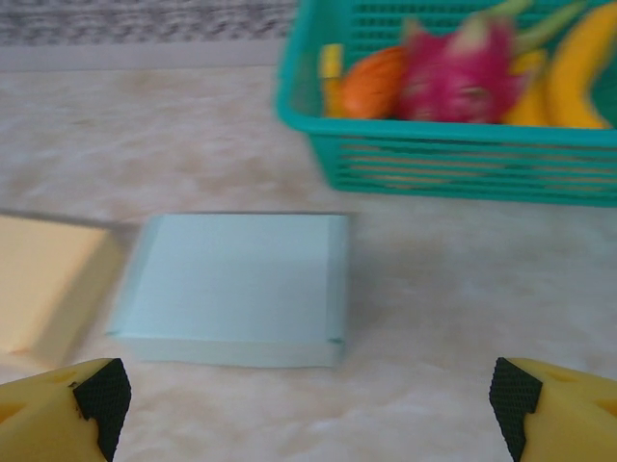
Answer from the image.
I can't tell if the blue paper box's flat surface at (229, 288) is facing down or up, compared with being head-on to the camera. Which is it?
Up
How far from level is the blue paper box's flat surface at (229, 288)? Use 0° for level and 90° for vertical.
1°
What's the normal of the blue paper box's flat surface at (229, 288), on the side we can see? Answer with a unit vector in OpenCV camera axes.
(-0.06, -0.58, -0.81)
